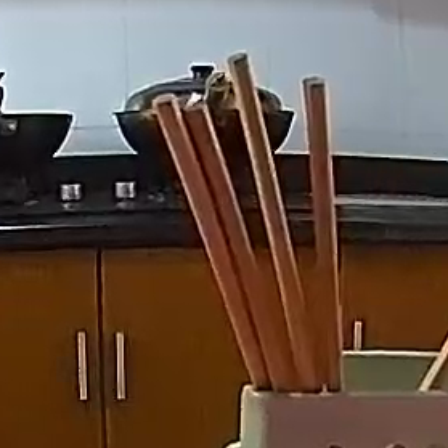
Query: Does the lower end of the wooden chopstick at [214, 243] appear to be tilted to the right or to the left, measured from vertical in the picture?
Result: Right
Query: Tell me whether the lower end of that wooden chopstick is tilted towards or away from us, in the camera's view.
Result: Away
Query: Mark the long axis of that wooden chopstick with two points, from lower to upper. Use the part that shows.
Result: [264, 390] and [160, 97]
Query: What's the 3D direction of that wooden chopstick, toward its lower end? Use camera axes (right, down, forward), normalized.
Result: x=0.28, y=0.83, z=0.48
